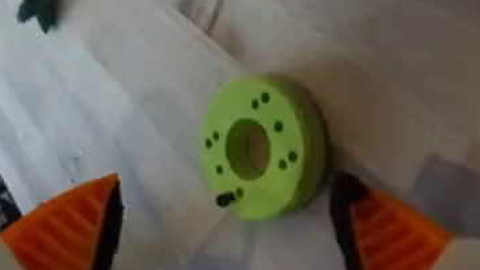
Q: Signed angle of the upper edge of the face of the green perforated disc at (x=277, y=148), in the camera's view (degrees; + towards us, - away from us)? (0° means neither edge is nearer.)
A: 5
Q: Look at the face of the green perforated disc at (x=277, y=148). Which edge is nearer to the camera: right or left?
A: the right edge
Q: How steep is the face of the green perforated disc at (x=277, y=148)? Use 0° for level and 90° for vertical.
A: 1 degree
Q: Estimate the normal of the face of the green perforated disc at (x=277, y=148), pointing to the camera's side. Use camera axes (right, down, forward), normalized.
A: x=-0.70, y=0.05, z=-0.71
